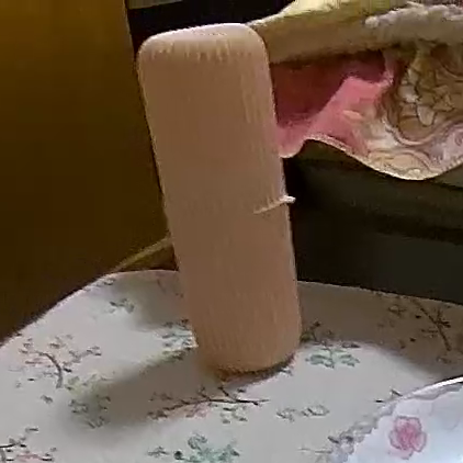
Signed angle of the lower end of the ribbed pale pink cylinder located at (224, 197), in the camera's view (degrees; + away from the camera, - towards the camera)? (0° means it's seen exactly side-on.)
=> 19
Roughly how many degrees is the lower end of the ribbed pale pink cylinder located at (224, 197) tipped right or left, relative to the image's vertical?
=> right by 9 deg
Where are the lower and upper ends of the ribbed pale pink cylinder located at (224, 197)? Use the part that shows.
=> (250, 371) and (197, 27)
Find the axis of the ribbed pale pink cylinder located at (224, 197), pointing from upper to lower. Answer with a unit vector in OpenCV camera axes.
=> (0.13, 0.93, 0.35)
